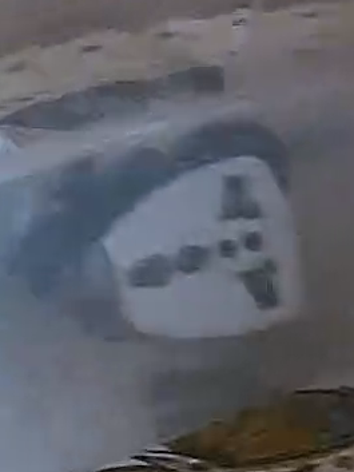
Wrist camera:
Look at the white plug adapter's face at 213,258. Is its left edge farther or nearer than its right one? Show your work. Normal (right, down, forward): x=0.28, y=0.56, z=-0.78
Result: nearer
